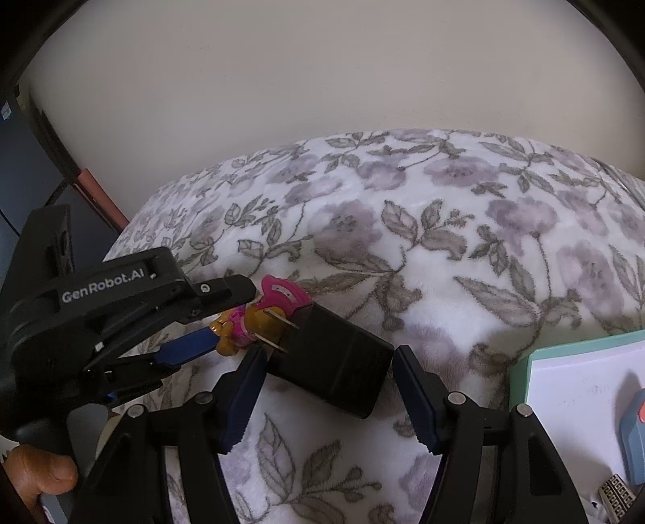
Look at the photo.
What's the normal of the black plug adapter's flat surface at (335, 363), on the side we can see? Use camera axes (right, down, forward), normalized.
x=0.33, y=-0.38, z=-0.86

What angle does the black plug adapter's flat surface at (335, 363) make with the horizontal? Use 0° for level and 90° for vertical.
43°.

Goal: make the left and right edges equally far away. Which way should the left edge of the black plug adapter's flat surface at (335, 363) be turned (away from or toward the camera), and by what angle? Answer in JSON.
{"turn": "away", "degrees": 22}

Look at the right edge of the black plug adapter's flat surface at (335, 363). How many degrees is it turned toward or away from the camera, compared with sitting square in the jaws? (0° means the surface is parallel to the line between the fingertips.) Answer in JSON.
{"direction": "away", "degrees": 20}

